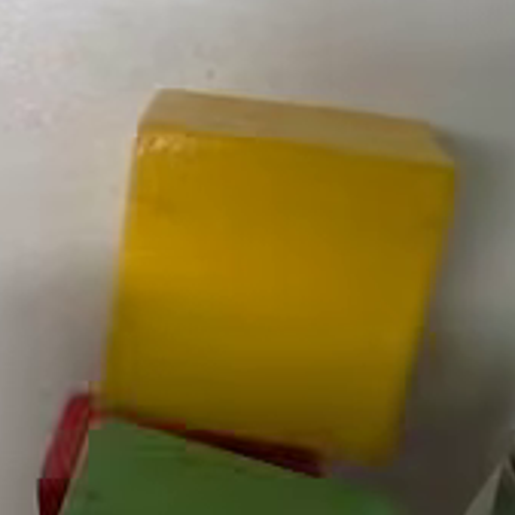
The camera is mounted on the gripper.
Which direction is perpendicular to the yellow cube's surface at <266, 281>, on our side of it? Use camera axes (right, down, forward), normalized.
x=0.00, y=0.19, z=-0.98
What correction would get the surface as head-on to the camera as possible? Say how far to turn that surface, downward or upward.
Turn it up by 12°.
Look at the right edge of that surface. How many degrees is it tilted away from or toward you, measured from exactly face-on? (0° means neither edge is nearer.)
Away by 1°.
